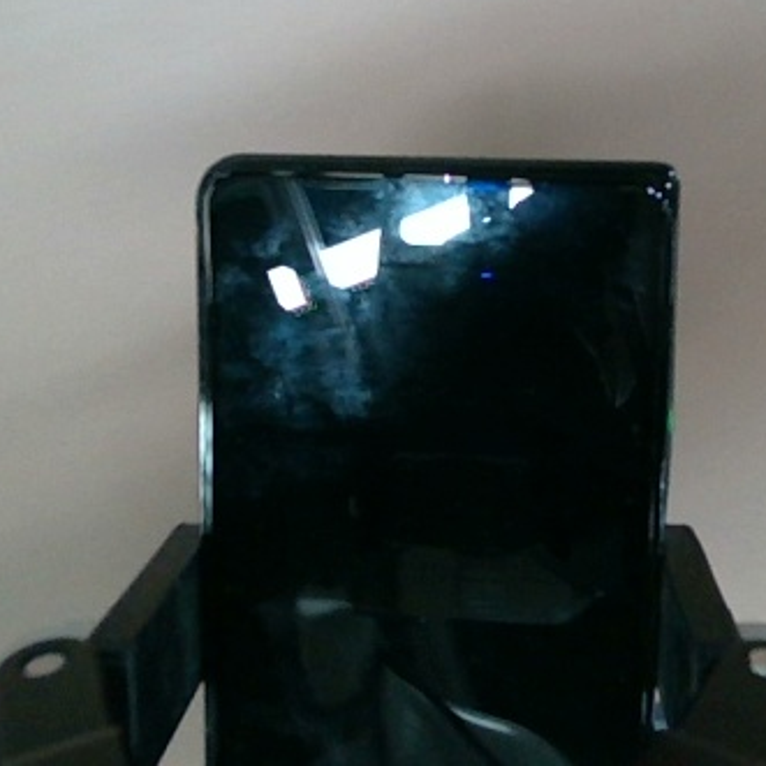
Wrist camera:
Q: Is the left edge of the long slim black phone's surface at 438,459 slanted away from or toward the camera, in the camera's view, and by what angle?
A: away by 5 deg
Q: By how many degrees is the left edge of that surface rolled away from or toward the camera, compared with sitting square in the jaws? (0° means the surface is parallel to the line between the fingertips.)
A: away by 2 deg
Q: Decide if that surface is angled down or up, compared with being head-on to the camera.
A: down
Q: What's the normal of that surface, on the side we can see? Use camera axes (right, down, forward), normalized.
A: x=-0.15, y=0.24, z=-0.96
